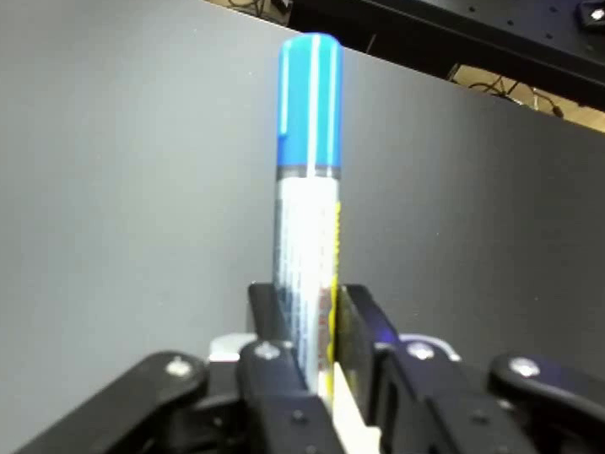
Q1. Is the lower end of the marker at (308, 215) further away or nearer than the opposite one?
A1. Nearer

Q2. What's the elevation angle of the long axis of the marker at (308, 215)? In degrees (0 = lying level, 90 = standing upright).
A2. 21 degrees

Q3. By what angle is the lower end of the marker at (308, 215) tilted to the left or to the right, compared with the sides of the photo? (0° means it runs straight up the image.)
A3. 0 degrees

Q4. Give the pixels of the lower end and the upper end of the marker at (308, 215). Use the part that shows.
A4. (309, 389) and (307, 34)

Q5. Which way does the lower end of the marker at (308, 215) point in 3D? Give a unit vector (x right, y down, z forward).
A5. [0.01, 0.99, -0.11]

